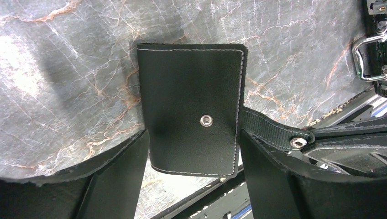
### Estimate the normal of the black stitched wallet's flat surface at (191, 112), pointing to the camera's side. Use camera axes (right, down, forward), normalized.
[-0.14, 0.34, -0.93]

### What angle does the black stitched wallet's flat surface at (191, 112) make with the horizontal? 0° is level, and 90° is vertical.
38 deg.

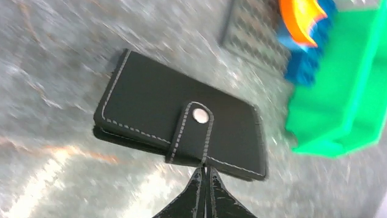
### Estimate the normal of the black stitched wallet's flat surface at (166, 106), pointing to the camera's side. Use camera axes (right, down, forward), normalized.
[0.42, -0.54, -0.73]

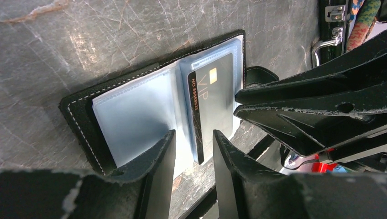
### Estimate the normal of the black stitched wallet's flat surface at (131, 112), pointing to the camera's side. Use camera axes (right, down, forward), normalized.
[0.71, 0.29, -0.65]

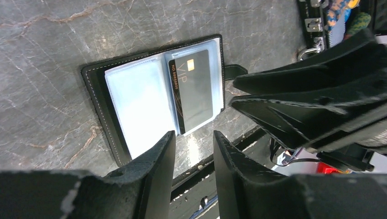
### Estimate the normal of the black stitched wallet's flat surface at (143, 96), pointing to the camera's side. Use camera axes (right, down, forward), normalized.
[0.60, 0.29, -0.75]

